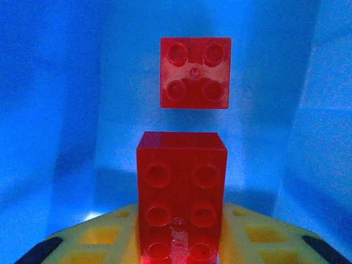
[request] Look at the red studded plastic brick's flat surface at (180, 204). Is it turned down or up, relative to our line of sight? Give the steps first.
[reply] Normal (right, down, forward): (0.01, 0.19, -0.98)
Result: down
